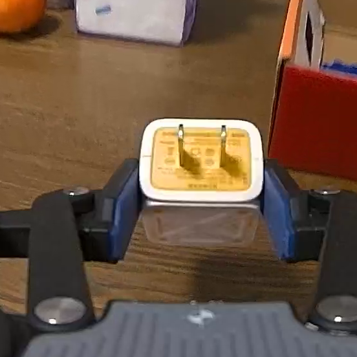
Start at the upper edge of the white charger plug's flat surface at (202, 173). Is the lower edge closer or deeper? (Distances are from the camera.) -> closer
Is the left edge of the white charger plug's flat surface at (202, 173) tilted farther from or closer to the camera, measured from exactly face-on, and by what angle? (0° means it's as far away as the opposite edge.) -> closer by 4 degrees
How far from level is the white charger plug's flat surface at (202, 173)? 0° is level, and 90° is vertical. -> 25 degrees
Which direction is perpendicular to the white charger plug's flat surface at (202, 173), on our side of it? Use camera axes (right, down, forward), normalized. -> (0.03, -0.38, -0.93)
